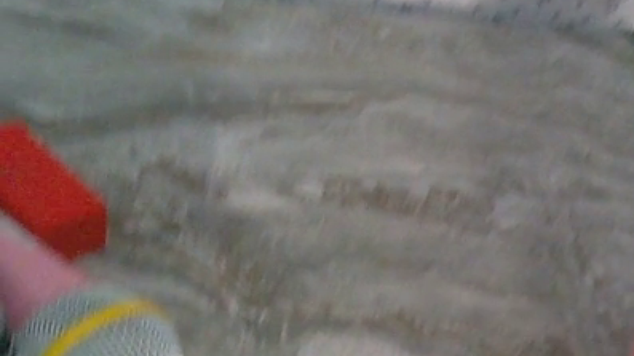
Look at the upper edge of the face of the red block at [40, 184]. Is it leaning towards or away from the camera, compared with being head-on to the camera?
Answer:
Away
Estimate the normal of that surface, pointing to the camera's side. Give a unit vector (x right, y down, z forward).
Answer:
x=0.23, y=-0.69, z=-0.68
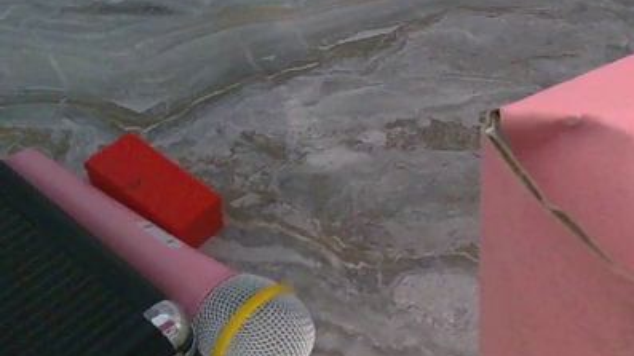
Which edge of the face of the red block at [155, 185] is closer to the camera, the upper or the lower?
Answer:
Lower
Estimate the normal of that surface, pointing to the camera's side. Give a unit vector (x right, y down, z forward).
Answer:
x=0.06, y=-0.56, z=-0.82
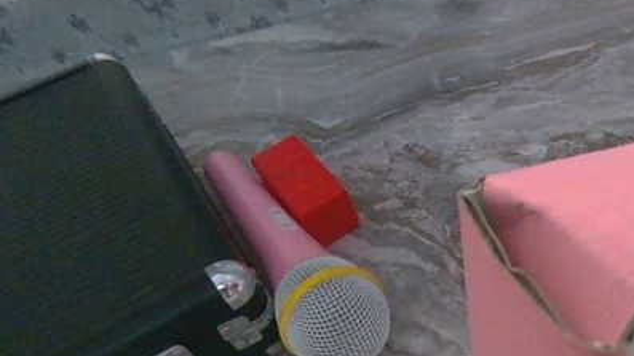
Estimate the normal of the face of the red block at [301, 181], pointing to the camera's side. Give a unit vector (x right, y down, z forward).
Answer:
x=-0.32, y=-0.67, z=-0.67
